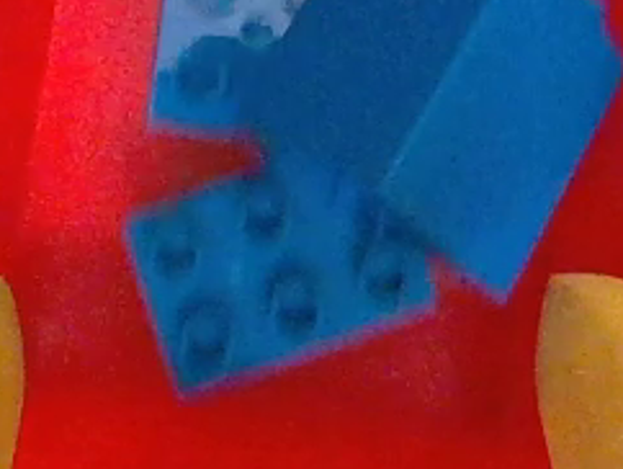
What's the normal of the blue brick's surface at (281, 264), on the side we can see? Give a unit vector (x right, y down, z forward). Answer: x=0.00, y=0.18, z=-0.98
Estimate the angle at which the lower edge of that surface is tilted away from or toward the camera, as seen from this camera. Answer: 12 deg away
